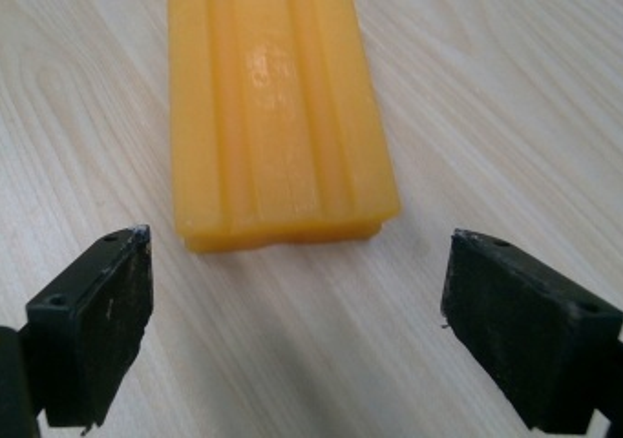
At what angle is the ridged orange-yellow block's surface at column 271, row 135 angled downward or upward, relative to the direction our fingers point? up by 35°
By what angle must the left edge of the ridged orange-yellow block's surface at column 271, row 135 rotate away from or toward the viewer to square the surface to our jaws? turn it away from the viewer by 2°
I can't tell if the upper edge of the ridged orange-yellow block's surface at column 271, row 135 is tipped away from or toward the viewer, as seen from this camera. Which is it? away
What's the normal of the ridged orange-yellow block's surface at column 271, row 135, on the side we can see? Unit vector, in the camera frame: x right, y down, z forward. x=0.17, y=-0.28, z=-0.94
